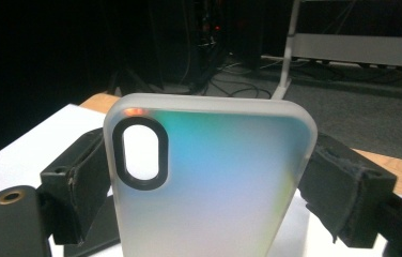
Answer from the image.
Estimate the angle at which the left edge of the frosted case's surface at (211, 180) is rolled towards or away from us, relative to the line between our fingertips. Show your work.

Normal (right, down, forward): [0.06, 0.49, -0.87]
Line between the fingertips: [0.99, 0.01, 0.10]
Result: 2 degrees away

